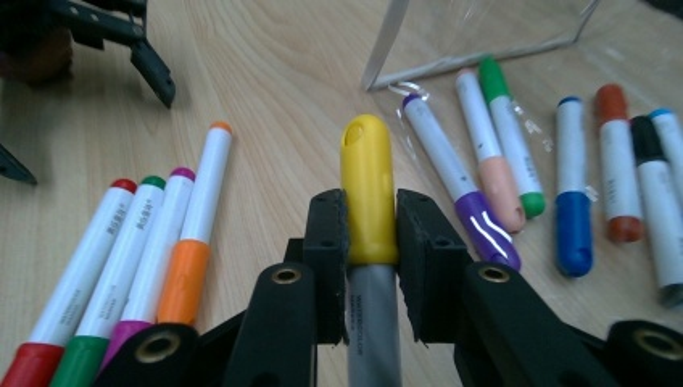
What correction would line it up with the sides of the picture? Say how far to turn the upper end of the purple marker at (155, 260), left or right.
Turn it 20° left
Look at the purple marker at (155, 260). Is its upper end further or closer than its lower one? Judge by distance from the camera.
Further
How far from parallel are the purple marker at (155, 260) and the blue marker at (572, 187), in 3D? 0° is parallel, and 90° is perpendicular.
19°
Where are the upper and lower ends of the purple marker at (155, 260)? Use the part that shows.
(188, 168) and (117, 368)
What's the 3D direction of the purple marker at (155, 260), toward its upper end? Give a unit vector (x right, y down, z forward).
(0.01, -0.79, 0.61)
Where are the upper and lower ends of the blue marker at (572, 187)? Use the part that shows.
(568, 97) and (575, 276)
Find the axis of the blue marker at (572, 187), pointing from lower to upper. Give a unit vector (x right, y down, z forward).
(0.33, -0.77, 0.55)
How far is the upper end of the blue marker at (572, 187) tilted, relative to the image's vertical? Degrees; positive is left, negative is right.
2
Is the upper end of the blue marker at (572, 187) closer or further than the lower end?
Further
